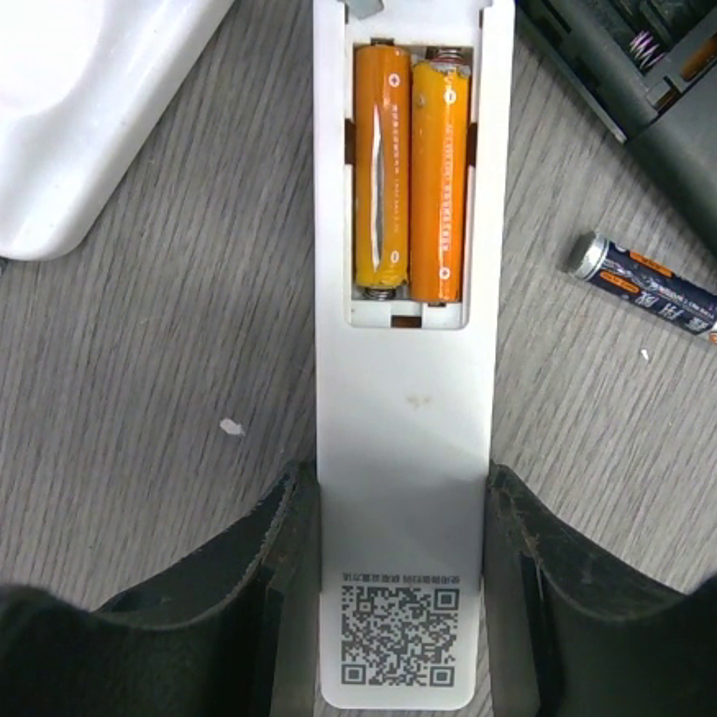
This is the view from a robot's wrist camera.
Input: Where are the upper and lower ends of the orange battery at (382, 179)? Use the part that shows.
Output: (380, 45) and (384, 299)
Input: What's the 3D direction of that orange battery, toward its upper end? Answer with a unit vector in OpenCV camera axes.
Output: x=-0.02, y=-0.98, z=-0.18
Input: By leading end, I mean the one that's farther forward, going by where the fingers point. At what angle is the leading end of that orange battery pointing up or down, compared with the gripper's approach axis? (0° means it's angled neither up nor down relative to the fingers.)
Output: 53° up
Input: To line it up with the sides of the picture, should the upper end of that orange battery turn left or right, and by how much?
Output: turn it 1° right
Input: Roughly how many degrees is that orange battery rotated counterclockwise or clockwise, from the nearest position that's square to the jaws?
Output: 1° counterclockwise
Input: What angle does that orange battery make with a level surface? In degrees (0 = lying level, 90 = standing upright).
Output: 1°
